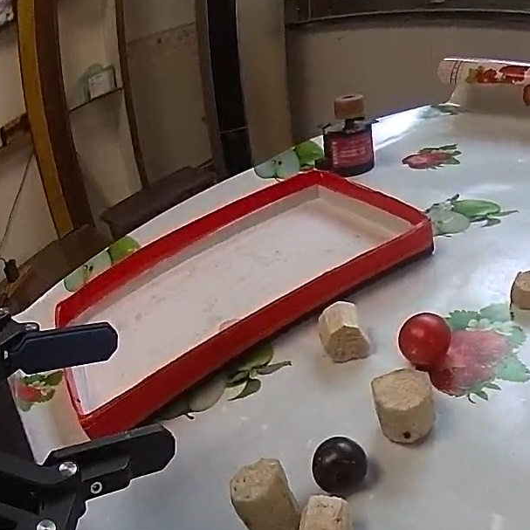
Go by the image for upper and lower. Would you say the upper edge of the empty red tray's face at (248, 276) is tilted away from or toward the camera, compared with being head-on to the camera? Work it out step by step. Normal (right, down, forward): x=-0.26, y=-0.86, z=-0.44
Result: away
